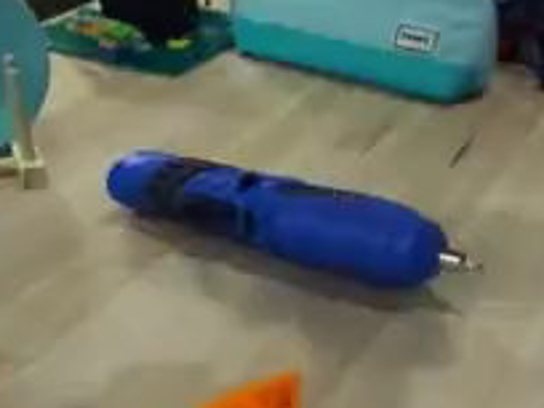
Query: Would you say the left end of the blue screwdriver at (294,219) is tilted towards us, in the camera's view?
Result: No
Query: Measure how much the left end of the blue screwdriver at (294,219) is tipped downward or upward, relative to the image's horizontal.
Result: 15 deg up
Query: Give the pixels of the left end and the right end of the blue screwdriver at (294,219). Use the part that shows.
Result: (110,168) and (475,268)
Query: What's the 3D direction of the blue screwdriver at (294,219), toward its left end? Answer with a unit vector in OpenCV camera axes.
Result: (-0.87, -0.23, 0.44)
